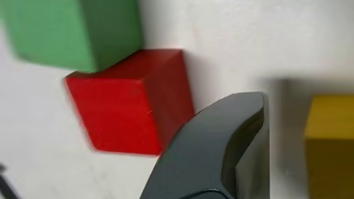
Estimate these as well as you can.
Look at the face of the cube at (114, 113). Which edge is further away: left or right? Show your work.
Normal (right, down, forward): [-0.42, 0.44, -0.79]
Result: the left edge

